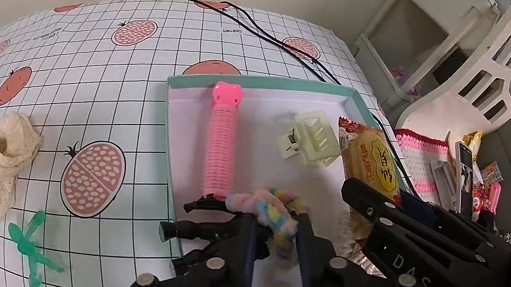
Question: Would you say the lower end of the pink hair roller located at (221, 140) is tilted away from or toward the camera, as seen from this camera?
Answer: Toward

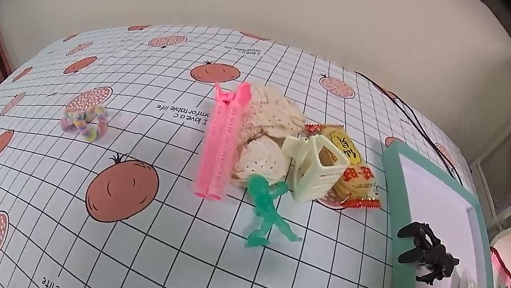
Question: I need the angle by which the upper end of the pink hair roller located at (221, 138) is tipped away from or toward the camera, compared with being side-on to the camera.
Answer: 29 degrees away

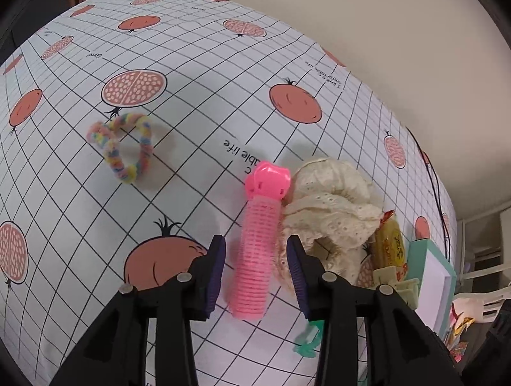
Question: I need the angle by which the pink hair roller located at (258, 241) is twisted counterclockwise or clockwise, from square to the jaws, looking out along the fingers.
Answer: 11 degrees clockwise

